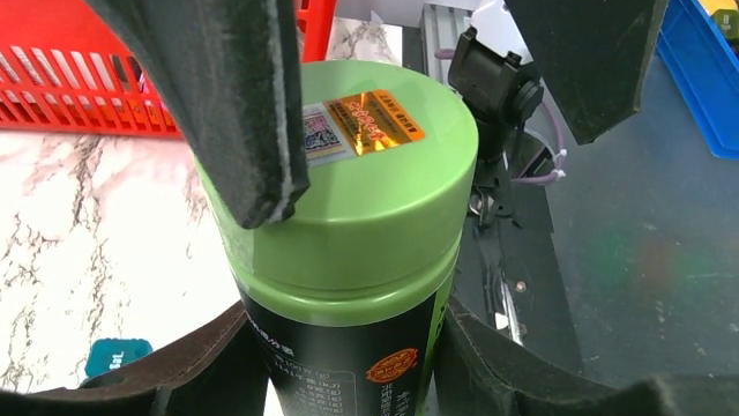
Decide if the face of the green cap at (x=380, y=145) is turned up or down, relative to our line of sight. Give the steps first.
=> Normal (right, down, forward): (0.00, -0.72, -0.69)
Result: up
